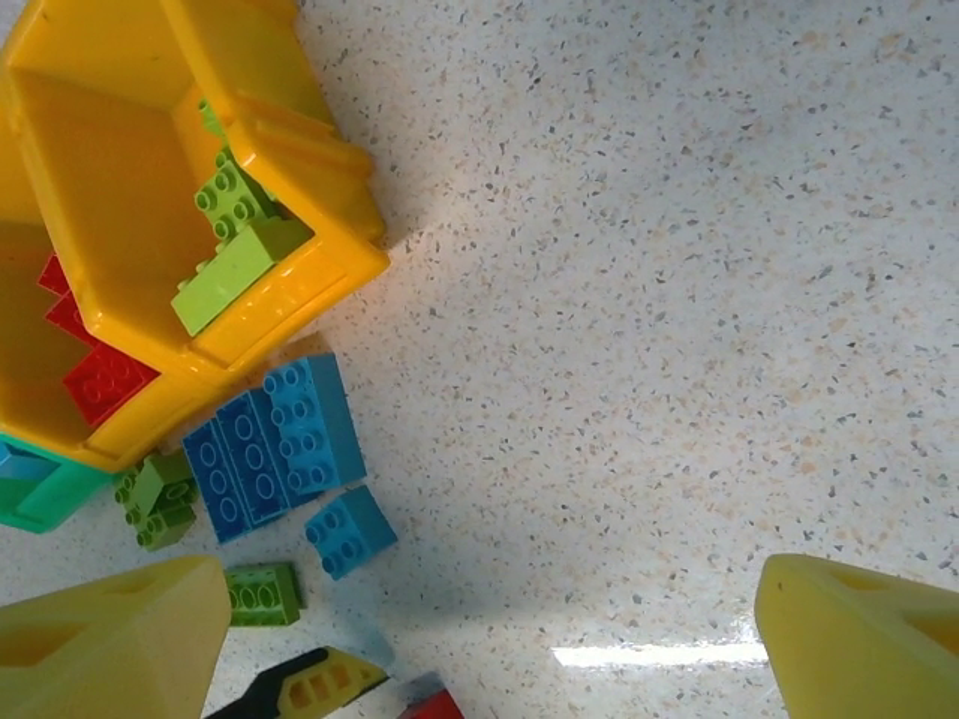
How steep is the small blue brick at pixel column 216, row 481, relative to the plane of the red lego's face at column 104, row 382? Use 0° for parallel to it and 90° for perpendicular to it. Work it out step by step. Ends: lower column 237, row 536; upper column 195, row 425
Axis, upper to lower (right, down, forward): (0.39, 0.91, -0.10)
Other normal: (-0.42, 0.23, -0.88)
Result: 8 deg
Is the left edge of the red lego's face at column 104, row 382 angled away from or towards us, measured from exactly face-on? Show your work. Normal (right, down, forward): (-0.42, 0.23, -0.88)
Result: away from us
